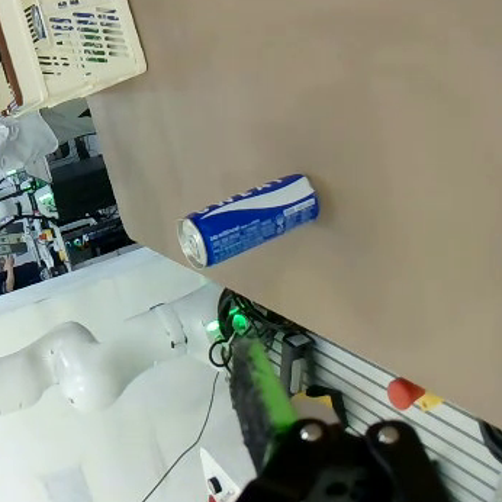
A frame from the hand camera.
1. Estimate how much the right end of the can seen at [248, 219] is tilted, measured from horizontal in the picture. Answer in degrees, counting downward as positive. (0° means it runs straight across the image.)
-24
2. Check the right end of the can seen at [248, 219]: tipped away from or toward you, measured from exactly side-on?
away
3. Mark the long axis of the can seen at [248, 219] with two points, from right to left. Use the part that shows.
[314, 190] and [182, 248]
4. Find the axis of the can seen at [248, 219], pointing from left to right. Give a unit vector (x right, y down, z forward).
[0.82, -0.38, 0.44]
